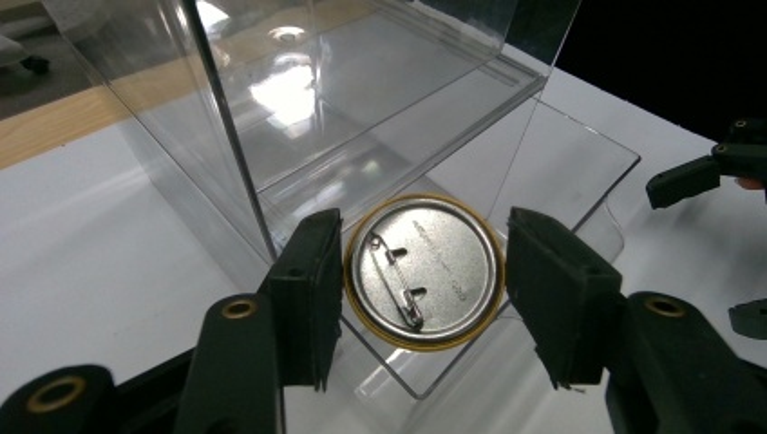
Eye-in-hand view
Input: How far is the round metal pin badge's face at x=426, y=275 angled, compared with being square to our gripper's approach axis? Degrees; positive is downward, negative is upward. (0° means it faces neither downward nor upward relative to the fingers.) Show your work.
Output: Normal (right, down, forward): (0.02, -0.37, -0.93)
Fingers: (0.00, -0.30, 0.95)
Result: -39
